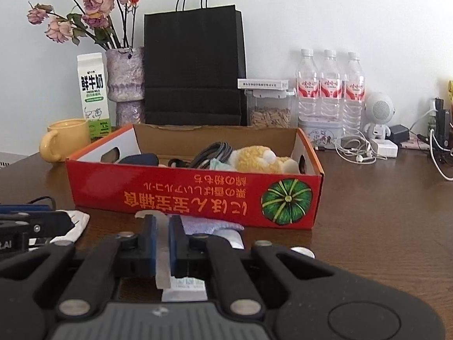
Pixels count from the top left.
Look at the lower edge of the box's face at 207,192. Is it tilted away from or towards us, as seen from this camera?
Away
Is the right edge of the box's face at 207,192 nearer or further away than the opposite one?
Nearer
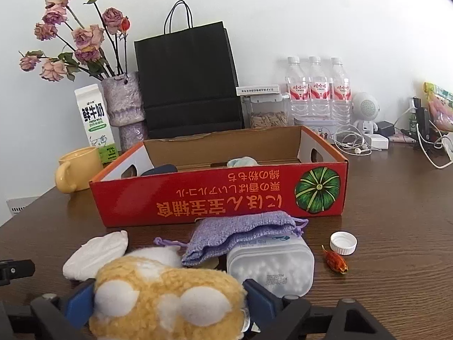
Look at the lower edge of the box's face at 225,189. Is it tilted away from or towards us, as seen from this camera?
Away
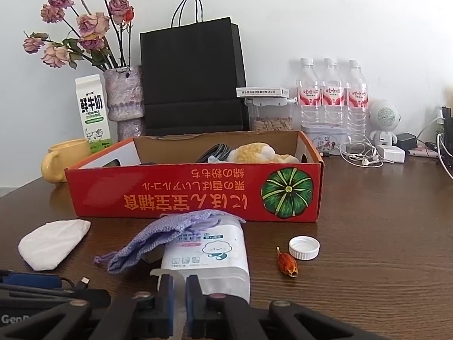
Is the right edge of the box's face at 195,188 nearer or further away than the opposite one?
Nearer
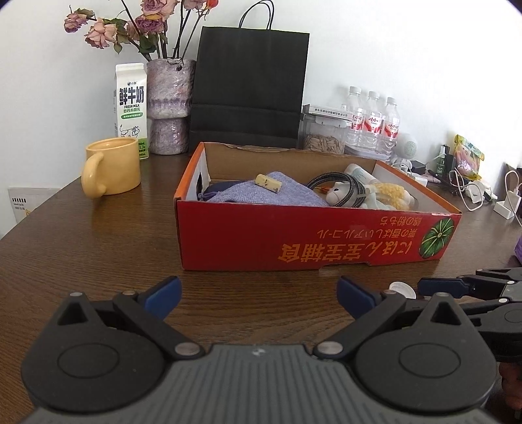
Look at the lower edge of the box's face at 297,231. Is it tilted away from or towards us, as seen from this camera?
Away
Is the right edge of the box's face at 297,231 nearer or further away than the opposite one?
Further away
